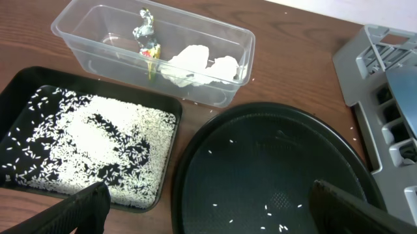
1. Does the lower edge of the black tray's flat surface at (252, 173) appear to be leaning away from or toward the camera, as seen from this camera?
toward
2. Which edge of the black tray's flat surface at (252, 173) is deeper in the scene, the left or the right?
right
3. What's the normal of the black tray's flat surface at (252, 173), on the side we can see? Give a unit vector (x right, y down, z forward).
x=0.17, y=-0.46, z=-0.87
